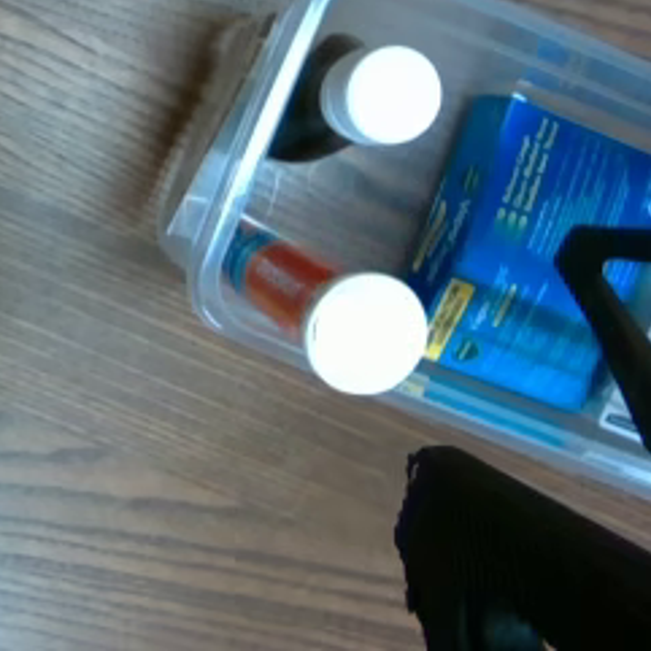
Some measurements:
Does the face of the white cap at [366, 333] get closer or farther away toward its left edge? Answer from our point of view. Closer
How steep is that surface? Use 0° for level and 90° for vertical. 4°
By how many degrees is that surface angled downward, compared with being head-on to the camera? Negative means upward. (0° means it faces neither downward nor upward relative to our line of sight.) 17
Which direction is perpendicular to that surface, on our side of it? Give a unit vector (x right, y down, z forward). x=0.36, y=0.27, z=-0.89
